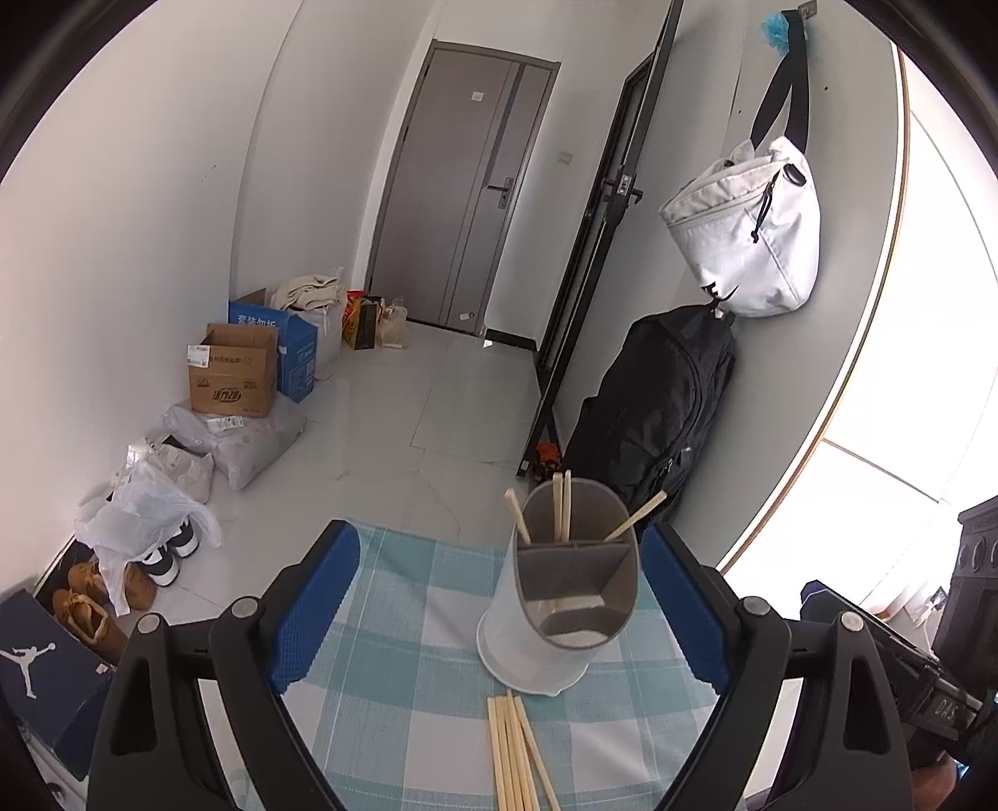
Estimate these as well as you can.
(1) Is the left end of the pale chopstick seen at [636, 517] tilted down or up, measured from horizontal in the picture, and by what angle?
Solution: Down by 39 degrees.
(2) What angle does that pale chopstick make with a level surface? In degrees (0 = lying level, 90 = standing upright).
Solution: 65 degrees.
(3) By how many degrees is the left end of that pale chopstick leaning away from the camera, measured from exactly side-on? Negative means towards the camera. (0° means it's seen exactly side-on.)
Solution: 15
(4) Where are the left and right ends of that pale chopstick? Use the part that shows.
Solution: [606, 541] and [665, 493]
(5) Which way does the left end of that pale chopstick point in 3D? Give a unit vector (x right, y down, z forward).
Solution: x=-0.65, y=0.69, z=0.32
